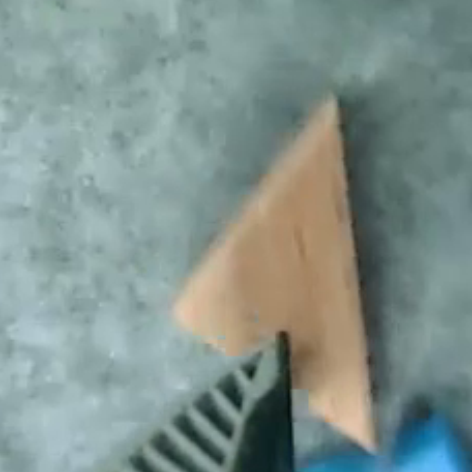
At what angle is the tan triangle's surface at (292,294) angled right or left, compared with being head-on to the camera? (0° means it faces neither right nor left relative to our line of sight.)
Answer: 5° left
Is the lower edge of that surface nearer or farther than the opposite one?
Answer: Farther
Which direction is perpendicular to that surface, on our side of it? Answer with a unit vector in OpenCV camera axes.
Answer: [-0.14, 0.45, -0.88]
